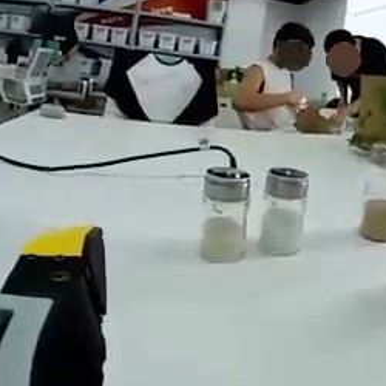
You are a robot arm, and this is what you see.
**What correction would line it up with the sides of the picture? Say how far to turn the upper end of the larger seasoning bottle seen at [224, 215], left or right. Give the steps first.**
Ends: upper [227, 168]; lower [221, 262]
Result: turn it 4 deg left

